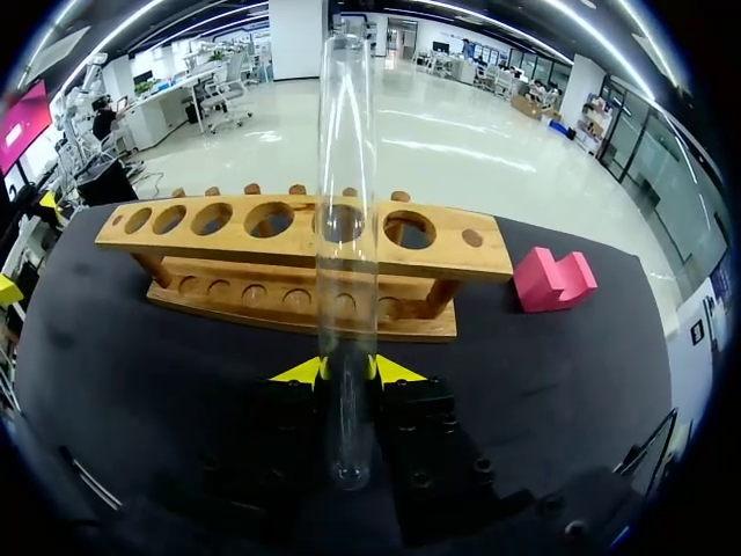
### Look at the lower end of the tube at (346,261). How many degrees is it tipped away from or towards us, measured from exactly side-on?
Away from us by 3 degrees.

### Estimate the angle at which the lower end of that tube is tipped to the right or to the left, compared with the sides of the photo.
0 degrees.

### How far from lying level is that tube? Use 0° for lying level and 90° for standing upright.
38 degrees.

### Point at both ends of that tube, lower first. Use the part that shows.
(350,489) and (348,35)

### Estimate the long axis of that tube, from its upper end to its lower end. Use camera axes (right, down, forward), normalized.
[0.00, 1.00, 0.08]

